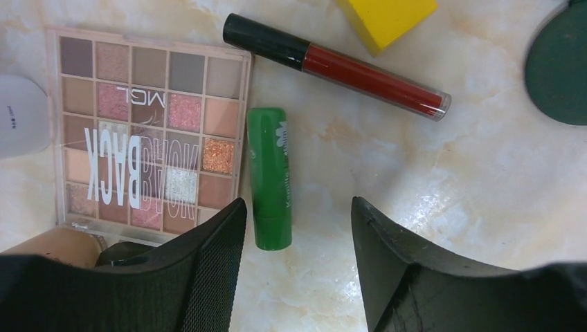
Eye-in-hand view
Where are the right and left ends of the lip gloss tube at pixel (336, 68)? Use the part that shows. (447, 110) and (224, 26)
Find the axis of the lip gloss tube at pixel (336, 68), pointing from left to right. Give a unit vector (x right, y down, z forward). [0.93, 0.35, -0.03]
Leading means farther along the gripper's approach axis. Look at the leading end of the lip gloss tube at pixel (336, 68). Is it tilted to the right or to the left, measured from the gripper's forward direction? Left.
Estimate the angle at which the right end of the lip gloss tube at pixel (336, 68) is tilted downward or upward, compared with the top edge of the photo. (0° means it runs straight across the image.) 20 deg down.
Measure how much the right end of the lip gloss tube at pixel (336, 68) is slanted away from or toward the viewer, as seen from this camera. 1 deg toward.
